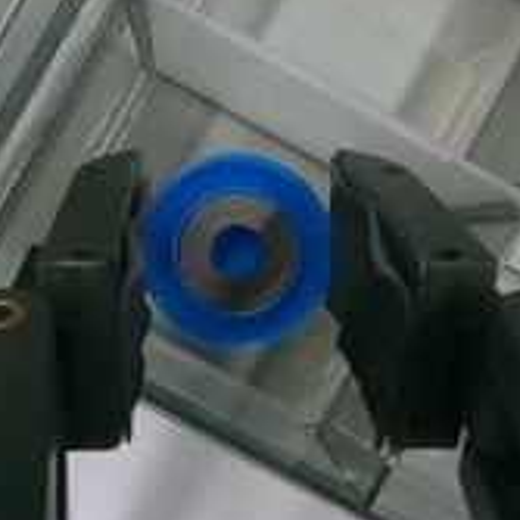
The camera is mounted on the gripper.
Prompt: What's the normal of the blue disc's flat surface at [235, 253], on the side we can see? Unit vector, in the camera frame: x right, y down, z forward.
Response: (0.10, 0.13, -0.99)

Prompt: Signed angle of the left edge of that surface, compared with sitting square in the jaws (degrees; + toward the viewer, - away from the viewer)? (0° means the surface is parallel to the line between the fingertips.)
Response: 0

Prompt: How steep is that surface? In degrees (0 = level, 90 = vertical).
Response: 7°

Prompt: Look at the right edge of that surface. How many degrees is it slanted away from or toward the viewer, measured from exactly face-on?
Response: away by 4°

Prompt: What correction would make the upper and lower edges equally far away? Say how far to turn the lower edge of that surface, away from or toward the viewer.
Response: turn it toward the viewer by 7°

